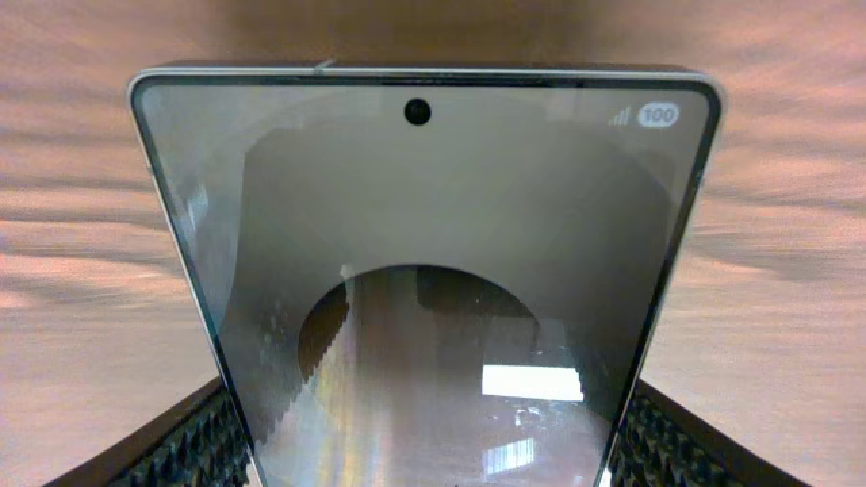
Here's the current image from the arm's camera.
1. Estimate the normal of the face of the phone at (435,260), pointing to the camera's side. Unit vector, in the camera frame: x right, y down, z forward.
[-0.05, 0.49, -0.87]
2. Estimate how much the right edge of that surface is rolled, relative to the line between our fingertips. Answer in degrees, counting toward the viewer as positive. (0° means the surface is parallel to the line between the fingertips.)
2
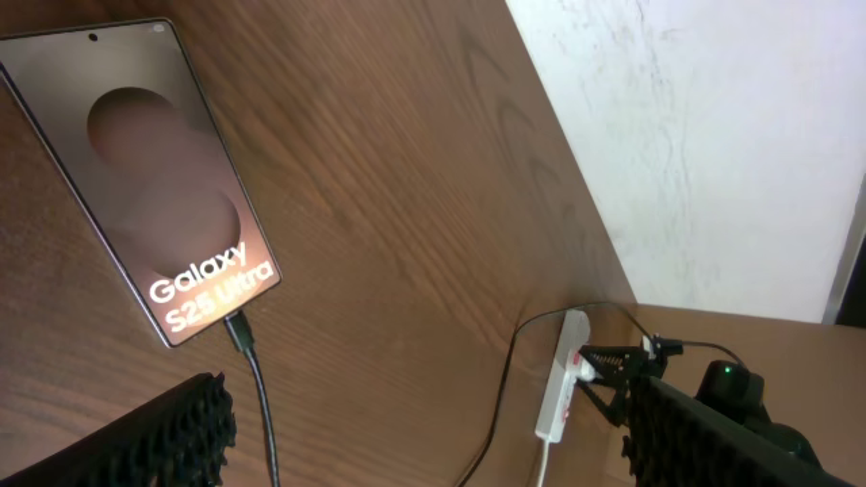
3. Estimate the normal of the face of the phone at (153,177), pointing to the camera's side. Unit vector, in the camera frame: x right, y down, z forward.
[0.76, 0.08, -0.64]
